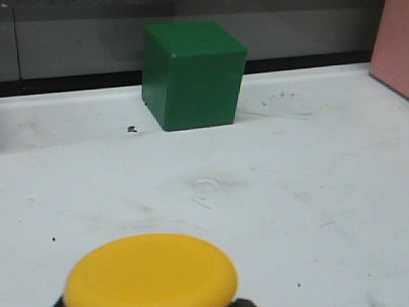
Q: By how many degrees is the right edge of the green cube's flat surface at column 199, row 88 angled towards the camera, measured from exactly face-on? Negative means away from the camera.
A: -22
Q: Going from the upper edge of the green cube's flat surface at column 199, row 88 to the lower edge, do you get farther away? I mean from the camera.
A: Yep
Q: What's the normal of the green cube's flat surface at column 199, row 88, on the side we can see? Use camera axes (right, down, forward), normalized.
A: [0.35, 0.51, -0.79]
